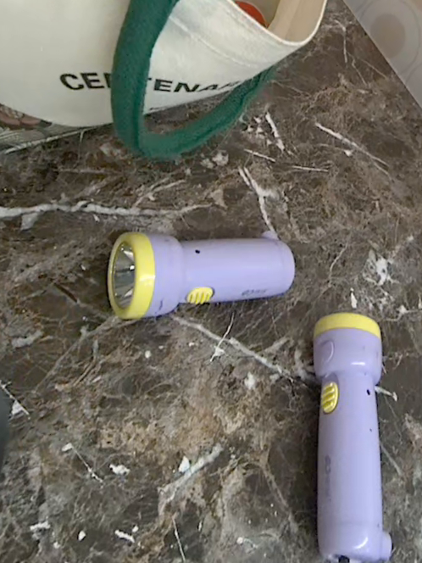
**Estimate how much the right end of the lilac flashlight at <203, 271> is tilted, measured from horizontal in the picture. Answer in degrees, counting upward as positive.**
6

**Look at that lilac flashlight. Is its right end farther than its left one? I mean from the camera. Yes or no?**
Yes.

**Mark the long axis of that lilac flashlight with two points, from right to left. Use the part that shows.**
<294, 262> and <107, 280>

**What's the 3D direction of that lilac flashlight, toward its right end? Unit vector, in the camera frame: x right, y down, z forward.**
[0.83, -0.07, 0.56]

